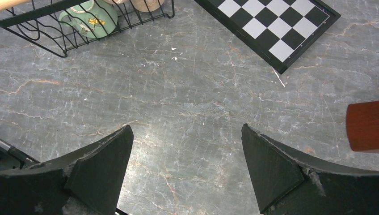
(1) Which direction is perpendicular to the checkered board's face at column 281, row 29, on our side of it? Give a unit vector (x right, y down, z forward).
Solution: [-0.07, -0.20, -0.98]
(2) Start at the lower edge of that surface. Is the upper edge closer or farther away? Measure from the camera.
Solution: farther away
